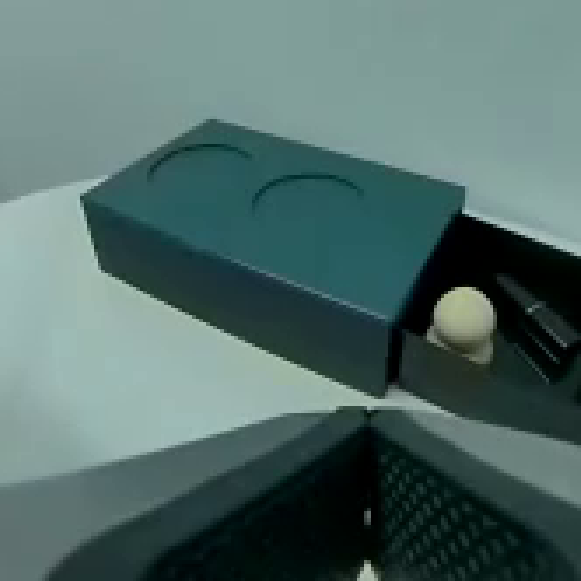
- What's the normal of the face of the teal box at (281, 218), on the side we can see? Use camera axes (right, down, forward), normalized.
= x=-0.05, y=-0.72, z=-0.69
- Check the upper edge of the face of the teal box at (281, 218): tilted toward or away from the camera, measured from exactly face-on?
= Away.
